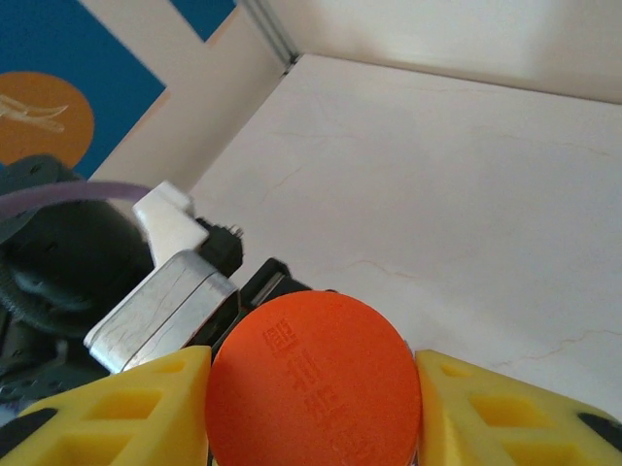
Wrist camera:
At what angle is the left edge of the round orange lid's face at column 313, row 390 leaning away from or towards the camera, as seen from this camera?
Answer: away by 2 deg
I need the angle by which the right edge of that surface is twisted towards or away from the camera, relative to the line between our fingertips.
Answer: towards by 2 deg
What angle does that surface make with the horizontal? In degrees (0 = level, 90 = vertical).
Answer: 26 deg
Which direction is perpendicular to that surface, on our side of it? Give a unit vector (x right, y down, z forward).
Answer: x=-0.03, y=-0.46, z=-0.89
